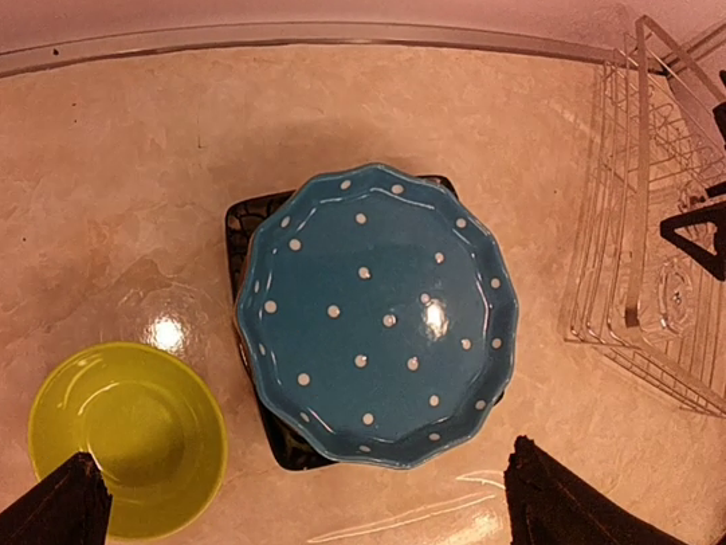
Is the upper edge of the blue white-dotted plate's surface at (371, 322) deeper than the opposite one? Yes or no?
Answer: Yes
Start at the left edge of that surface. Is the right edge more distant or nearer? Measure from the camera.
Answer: More distant
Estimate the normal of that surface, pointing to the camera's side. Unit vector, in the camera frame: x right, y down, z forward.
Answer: [0.37, -0.23, -0.90]
